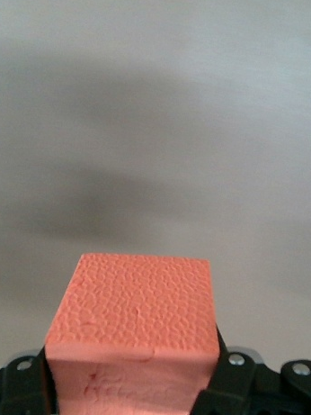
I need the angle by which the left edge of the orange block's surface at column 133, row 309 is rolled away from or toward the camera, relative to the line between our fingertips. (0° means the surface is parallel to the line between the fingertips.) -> toward by 3°
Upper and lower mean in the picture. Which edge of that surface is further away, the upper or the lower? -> upper
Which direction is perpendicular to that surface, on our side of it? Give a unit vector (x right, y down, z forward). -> x=0.04, y=-0.90, z=-0.44
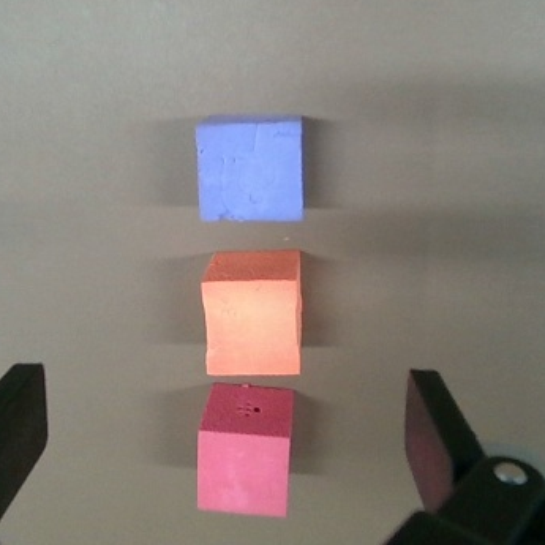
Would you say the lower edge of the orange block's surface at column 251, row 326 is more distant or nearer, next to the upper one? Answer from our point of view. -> more distant
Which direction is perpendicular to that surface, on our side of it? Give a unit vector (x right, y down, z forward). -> x=-0.03, y=0.36, z=-0.93
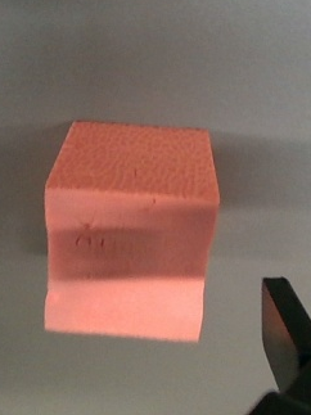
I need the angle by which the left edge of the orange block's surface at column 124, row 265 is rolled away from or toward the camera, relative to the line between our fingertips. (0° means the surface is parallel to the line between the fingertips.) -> away by 3°
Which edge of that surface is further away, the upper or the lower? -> lower
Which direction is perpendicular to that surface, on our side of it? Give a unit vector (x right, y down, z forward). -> x=-0.03, y=0.52, z=-0.85
